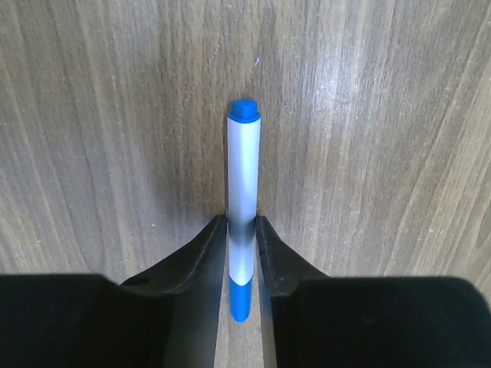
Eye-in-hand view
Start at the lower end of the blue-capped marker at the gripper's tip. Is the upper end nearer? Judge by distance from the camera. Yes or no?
Yes.

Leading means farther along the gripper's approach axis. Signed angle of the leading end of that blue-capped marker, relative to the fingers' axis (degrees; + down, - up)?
-68

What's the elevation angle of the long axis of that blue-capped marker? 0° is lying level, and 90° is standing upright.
1°.

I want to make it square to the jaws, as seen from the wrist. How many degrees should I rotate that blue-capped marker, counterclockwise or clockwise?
Turn it 3° counterclockwise.

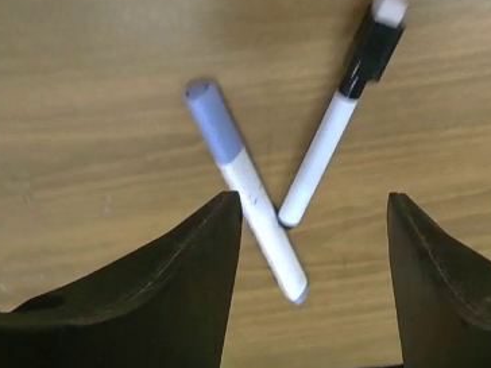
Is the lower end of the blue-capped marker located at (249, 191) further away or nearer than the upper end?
Further away.

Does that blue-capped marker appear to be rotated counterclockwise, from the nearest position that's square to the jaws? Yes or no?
Yes.

